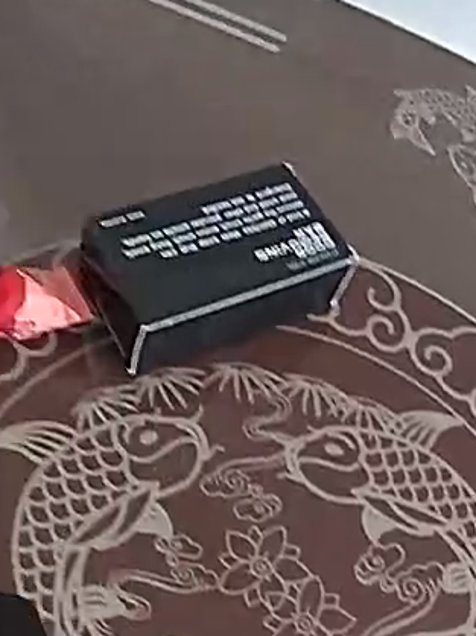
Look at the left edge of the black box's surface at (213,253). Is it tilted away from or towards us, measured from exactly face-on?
towards us

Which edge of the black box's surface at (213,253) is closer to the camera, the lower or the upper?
the lower edge

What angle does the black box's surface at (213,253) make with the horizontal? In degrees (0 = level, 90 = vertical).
1°

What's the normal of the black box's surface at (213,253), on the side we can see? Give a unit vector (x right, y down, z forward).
(0.22, -0.57, -0.79)

